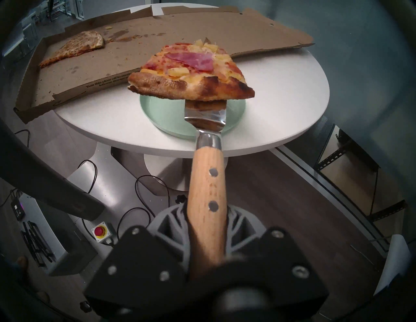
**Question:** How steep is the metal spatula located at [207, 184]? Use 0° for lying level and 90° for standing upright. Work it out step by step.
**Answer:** Ends: lower [206, 278]; upper [208, 99]
Axis, upper to lower (right, down, forward): [-0.01, 0.81, -0.58]
Up: [0.14, -0.47, -0.87]
Result: 7 deg.

